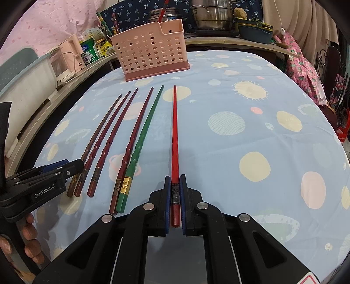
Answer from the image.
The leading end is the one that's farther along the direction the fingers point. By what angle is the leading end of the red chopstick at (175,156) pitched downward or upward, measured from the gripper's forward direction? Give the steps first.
Ends: upper (174,85); lower (175,227)
Axis, lower to upper (right, down, forward): (0.00, -0.72, 0.70)
Fingers: (0.00, -0.22, 0.98)
Result: 33 degrees up
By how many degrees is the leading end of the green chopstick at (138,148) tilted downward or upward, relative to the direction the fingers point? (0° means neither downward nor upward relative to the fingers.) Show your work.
Ends: upper (163,85); lower (119,212)
Axis, lower to upper (right, down, forward): (0.12, -0.76, 0.64)
Fingers: (0.00, -0.22, 0.98)
Result: 37 degrees up
